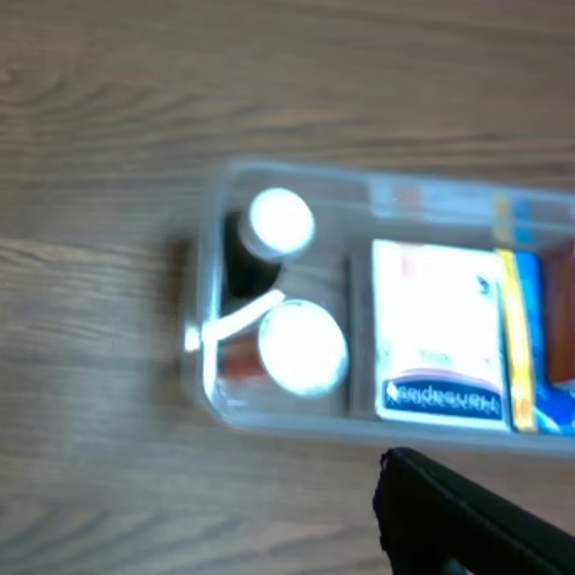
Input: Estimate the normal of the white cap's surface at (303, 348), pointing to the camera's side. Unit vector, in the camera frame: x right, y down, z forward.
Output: x=0.29, y=-0.16, z=-0.94
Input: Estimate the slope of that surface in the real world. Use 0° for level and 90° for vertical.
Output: 7 degrees.
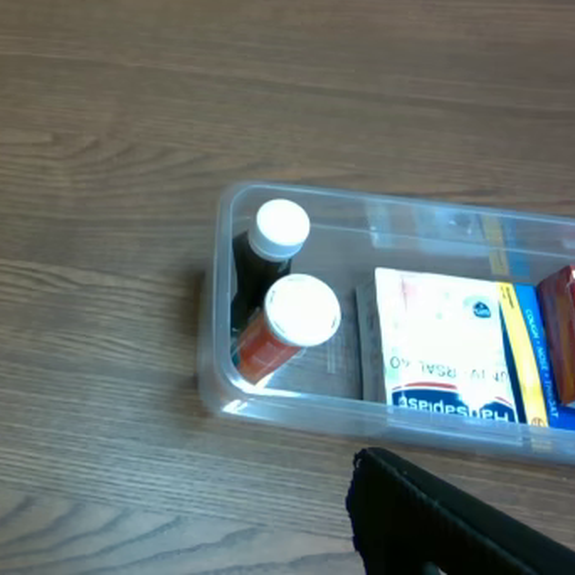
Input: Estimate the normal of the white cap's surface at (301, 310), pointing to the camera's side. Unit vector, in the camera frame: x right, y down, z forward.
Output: x=0.27, y=-0.36, z=-0.89
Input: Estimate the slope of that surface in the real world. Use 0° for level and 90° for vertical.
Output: 5 degrees.
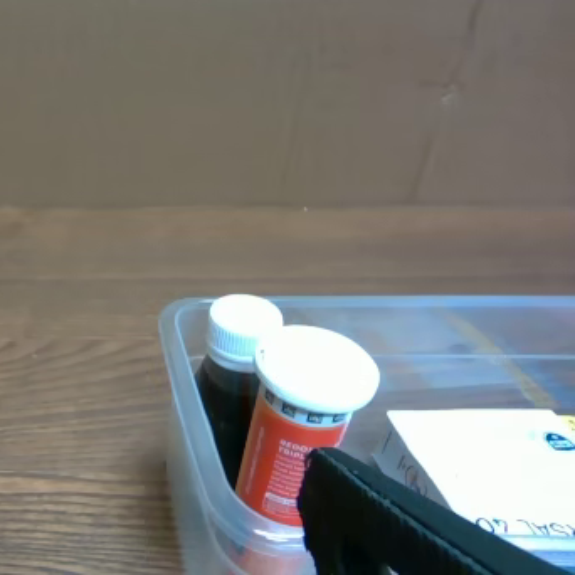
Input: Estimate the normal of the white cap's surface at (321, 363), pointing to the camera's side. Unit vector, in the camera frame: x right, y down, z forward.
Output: x=0.13, y=-0.81, z=-0.57
